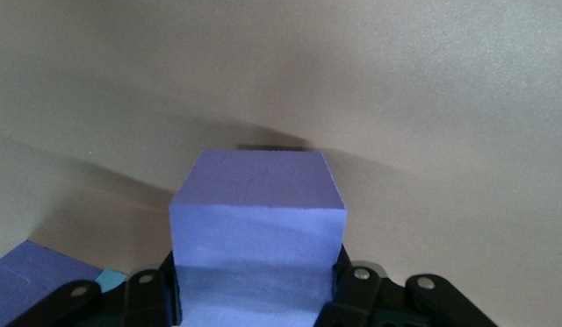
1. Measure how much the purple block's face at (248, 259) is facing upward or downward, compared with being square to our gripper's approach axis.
9 deg down
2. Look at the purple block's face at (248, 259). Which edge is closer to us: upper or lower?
Upper
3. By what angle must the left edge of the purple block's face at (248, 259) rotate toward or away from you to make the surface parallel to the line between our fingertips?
Turn it 2 deg away from me
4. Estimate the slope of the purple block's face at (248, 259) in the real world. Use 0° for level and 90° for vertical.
11 deg
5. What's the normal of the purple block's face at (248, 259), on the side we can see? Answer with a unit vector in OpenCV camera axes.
[0.05, 0.39, -0.92]
